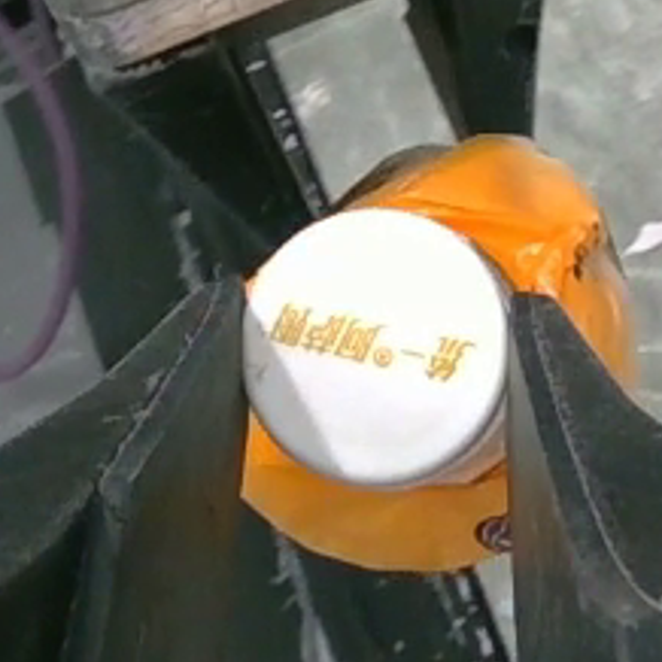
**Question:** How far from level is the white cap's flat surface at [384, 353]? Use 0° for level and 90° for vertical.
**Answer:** 11 degrees

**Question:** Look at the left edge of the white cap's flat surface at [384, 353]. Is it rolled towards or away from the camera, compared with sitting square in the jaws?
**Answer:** away

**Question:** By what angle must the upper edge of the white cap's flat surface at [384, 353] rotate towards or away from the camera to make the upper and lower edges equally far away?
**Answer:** turn it 7 degrees towards the camera

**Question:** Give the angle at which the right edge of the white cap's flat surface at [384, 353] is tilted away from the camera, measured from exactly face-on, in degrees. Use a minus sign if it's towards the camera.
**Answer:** -11

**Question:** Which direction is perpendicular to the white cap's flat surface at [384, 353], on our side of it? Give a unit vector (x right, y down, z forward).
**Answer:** (-0.23, -0.14, -0.96)

